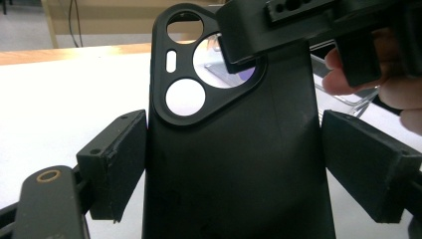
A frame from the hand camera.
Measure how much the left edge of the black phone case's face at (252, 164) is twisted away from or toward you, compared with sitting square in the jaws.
0°.

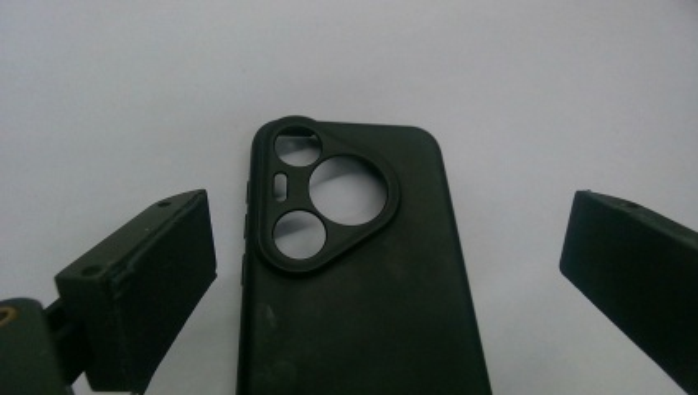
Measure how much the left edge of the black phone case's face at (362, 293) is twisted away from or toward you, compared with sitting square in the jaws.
9° toward.

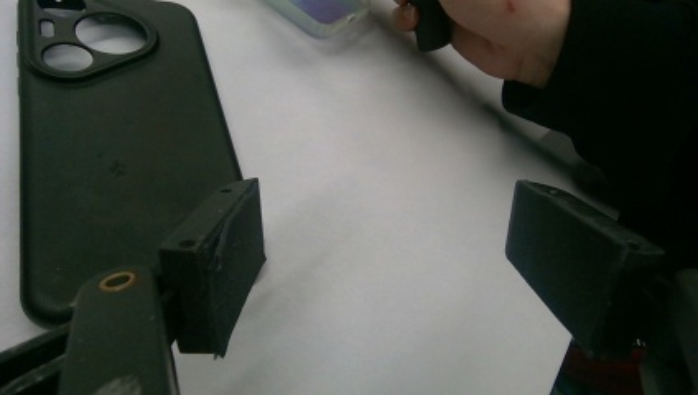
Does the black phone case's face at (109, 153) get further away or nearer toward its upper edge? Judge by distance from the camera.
Further away.

